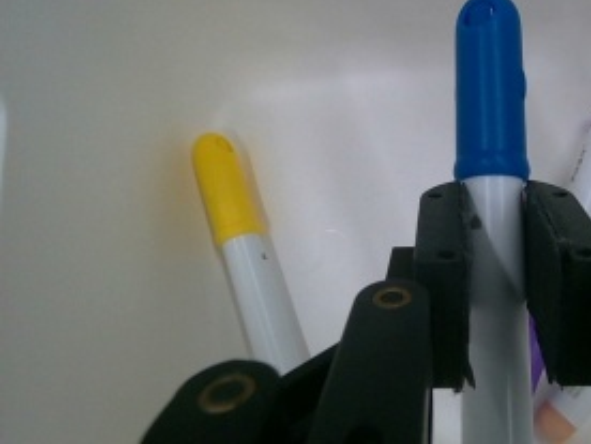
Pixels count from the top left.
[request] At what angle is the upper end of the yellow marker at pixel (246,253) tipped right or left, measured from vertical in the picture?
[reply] 19° left
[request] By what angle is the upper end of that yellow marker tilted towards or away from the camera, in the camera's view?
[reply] 2° away from the camera
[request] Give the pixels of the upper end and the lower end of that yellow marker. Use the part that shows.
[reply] (205,134) and (288,370)
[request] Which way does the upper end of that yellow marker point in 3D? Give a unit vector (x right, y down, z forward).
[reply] x=-0.33, y=-0.94, z=0.05
